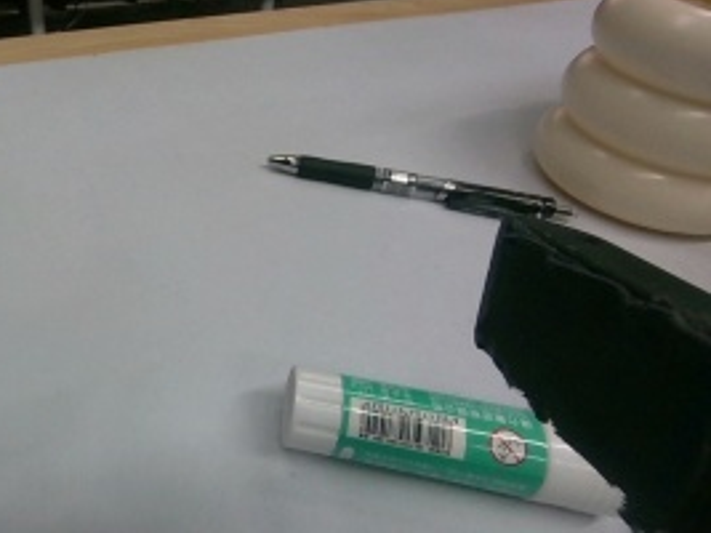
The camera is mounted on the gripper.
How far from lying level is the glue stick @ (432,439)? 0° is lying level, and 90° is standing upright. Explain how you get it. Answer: Ends: right (622,483); left (285,405)
Axis, left to right (right, down, forward): (0.96, 0.18, 0.21)
Up: (0.25, -0.73, -0.64)
Result: 2°
